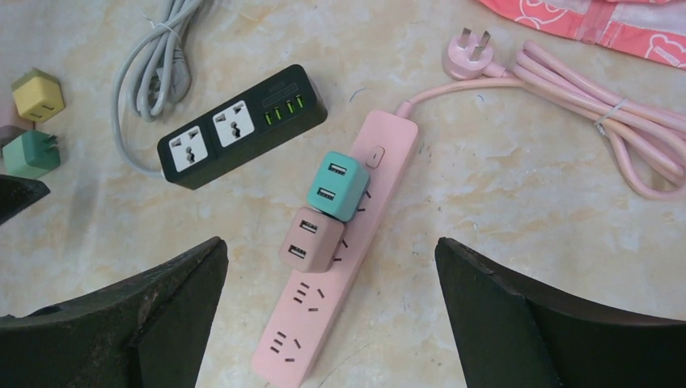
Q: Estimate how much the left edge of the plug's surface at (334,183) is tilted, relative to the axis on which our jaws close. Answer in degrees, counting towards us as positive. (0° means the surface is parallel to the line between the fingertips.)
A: -15
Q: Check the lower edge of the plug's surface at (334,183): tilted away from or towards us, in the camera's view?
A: Towards us.
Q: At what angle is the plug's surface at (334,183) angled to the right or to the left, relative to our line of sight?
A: To the left by 16 degrees.
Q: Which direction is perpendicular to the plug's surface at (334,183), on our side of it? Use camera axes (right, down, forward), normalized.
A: x=-0.25, y=-0.19, z=-0.95
